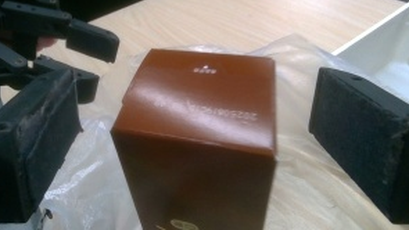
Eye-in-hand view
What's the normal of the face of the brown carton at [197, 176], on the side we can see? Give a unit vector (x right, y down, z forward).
(-0.18, 0.71, -0.68)
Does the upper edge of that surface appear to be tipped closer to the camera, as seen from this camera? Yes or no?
Yes.
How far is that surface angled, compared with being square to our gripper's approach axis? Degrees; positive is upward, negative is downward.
-20
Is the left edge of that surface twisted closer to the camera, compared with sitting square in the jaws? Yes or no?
No.
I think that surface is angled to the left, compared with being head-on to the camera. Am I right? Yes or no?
Yes.
